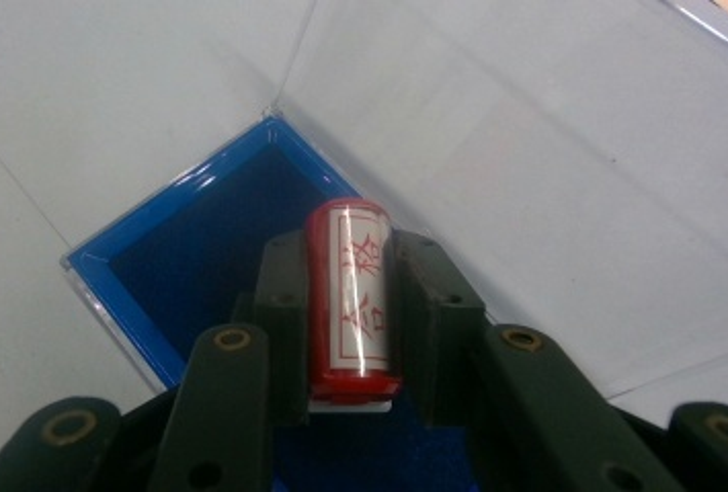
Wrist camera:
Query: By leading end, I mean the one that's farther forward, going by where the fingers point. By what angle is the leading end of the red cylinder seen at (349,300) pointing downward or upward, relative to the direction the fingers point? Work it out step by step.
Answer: Ends: upper (347,200); lower (351,405)
Axis, lower to upper (right, down, forward): (-0.03, -0.90, 0.43)
Fingers: (-0.12, -0.31, 0.94)
Result: up by 46°
